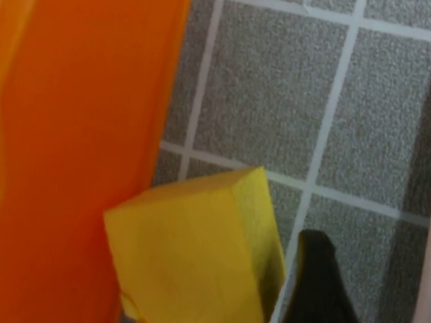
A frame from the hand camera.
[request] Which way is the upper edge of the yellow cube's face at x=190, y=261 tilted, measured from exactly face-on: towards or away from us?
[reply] Towards.
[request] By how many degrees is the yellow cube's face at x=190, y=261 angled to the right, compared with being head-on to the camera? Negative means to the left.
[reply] -19
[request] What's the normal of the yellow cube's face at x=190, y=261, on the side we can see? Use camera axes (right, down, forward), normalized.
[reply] x=-0.26, y=0.13, z=-0.96
